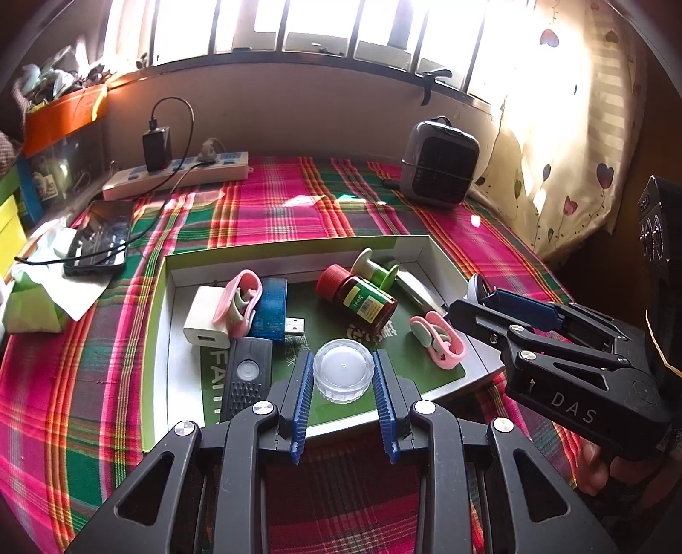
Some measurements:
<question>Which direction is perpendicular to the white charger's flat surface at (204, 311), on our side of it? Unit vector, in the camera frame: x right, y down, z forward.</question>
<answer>(0.14, -0.74, -0.66)</answer>
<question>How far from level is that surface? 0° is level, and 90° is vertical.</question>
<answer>2 degrees.</answer>
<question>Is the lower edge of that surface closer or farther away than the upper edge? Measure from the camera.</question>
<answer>Closer.</answer>
